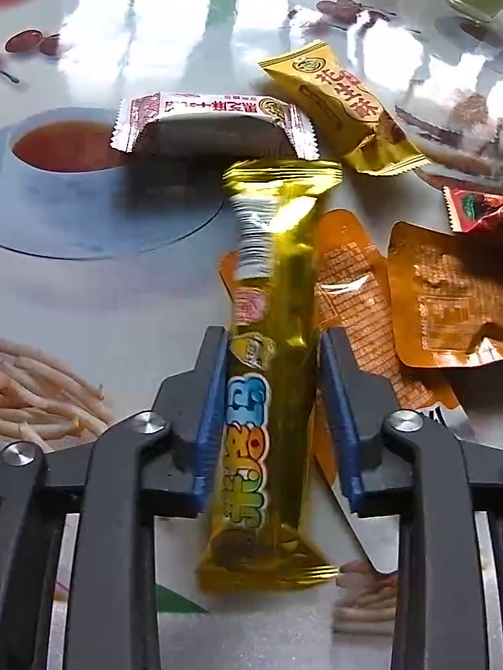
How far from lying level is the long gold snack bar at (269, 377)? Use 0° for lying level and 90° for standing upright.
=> 2 degrees
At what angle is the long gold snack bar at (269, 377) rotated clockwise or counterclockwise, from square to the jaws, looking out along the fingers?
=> 5 degrees clockwise
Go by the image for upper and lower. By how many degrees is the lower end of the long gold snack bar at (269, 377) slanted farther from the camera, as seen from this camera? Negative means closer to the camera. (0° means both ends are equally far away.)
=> -9
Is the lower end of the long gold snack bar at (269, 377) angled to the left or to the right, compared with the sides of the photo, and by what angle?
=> 4 degrees to the left
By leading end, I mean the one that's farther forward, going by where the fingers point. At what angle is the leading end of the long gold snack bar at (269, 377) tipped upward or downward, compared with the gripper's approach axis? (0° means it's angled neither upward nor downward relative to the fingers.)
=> 49 degrees upward
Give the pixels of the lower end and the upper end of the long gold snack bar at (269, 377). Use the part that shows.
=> (253, 592) and (283, 158)
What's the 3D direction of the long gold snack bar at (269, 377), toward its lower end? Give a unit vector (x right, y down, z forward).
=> x=-0.08, y=0.97, z=-0.21
